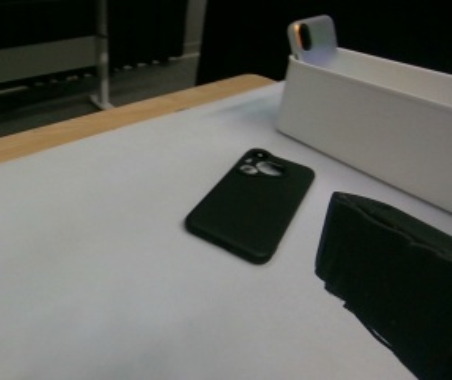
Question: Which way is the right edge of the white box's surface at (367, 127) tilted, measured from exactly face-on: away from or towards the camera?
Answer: towards the camera

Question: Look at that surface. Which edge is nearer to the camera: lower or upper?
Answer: the upper edge

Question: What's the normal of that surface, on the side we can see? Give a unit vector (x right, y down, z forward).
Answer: (-0.67, 0.39, -0.63)

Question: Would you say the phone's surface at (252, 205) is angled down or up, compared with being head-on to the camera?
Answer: up

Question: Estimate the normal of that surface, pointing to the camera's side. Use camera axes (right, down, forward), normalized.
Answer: (0.21, -0.78, -0.59)

